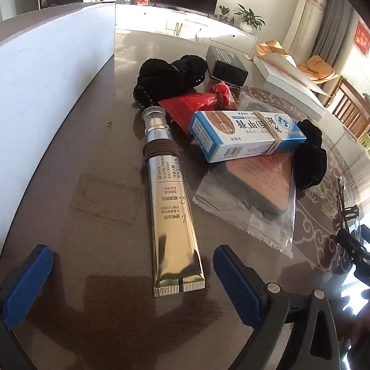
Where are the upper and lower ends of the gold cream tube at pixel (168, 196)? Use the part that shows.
(150, 99) and (179, 294)

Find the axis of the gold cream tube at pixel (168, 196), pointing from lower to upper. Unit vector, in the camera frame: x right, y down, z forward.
x=-0.18, y=-0.89, z=0.43

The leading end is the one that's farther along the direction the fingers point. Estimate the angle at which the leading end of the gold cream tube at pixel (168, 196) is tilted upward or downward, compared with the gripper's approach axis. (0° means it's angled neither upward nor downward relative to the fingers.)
Upward by 49°.

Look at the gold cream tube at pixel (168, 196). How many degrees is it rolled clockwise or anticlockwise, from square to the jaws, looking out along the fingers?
Anticlockwise by 5°.

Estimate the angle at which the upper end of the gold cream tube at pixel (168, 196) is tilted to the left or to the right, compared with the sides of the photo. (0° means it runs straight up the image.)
To the left by 9°.

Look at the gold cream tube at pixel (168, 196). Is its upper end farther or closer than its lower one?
Farther.

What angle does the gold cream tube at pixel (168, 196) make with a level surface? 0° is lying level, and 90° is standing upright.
4°.

